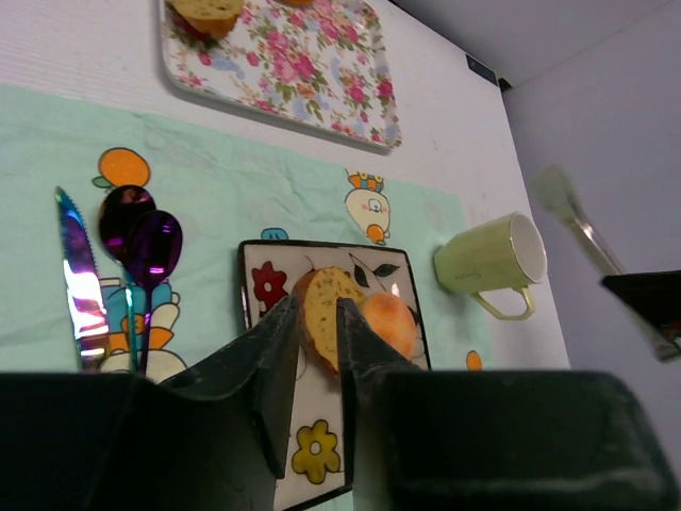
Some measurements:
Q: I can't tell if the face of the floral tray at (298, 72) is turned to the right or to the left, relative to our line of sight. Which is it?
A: Right
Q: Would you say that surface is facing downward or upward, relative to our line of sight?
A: Up
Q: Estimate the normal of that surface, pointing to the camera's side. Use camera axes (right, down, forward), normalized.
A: [0.65, -0.24, -0.72]
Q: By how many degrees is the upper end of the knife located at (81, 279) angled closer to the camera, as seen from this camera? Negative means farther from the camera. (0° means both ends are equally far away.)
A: -10
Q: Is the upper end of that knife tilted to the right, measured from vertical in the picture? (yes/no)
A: No
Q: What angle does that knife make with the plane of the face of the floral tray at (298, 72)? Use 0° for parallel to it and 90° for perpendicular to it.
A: 0 deg
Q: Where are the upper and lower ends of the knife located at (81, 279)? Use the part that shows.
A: (66, 187) and (97, 369)
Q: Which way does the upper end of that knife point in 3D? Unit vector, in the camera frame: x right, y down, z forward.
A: [-0.23, -0.97, 0.11]
